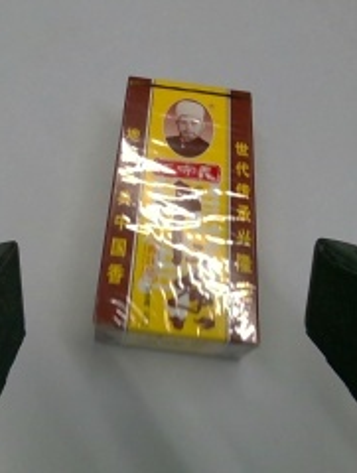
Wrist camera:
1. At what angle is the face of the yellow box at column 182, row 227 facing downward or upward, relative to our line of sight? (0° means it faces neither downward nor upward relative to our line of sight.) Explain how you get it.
Normal (right, down, forward): [0.17, -0.44, -0.88]
Result: 28 deg up
